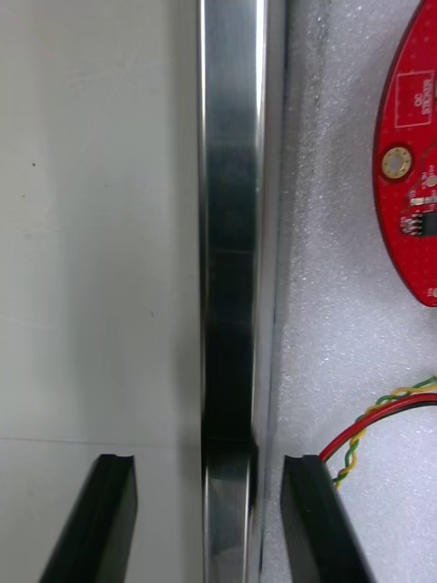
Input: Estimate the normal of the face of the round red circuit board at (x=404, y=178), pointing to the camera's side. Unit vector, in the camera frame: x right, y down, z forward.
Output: [-0.04, 0.32, -0.95]
